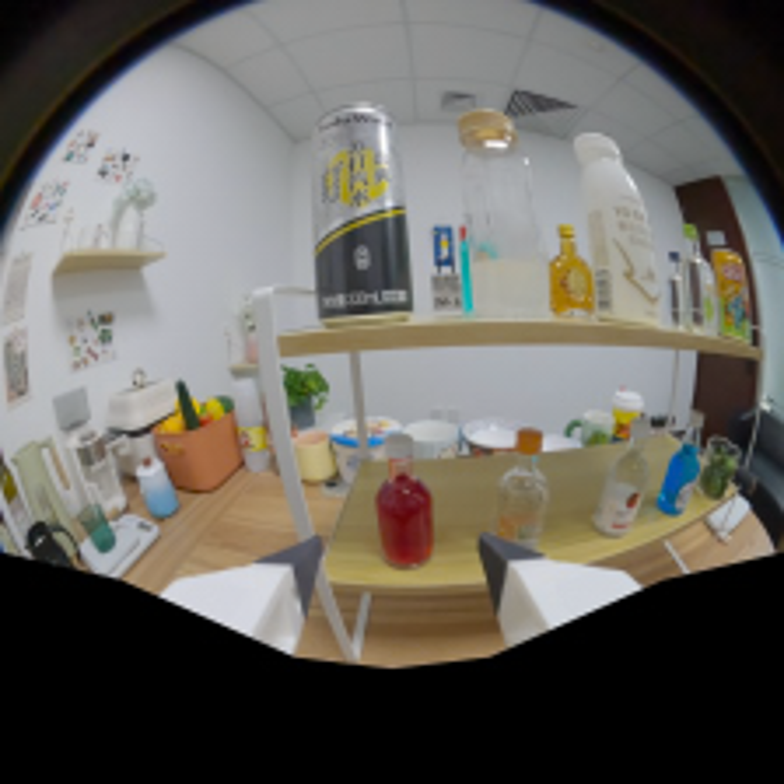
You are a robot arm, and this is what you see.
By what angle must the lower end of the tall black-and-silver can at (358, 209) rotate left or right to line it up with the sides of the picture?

turn it 3° left

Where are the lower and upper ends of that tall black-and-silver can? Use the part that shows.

(365, 320) and (354, 105)

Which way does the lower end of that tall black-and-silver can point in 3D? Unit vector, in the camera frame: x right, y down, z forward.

[0.06, 0.97, 0.24]

